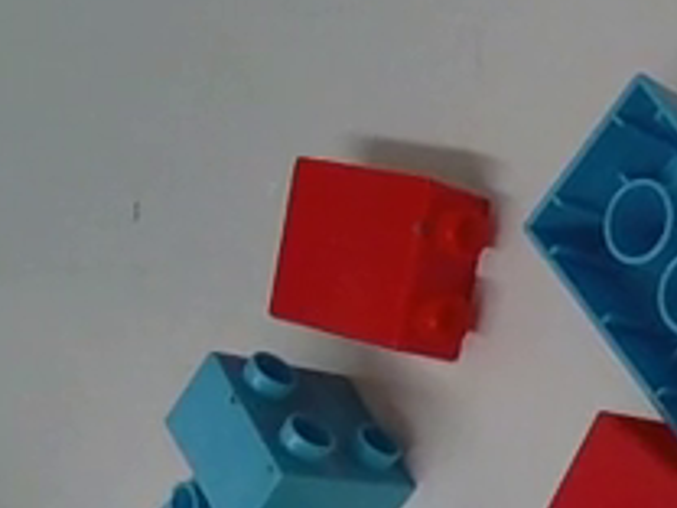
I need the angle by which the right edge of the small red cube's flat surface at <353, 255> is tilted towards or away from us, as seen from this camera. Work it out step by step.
Normal (right, down, forward): (-0.76, -0.19, -0.63)
Result: 50 degrees towards
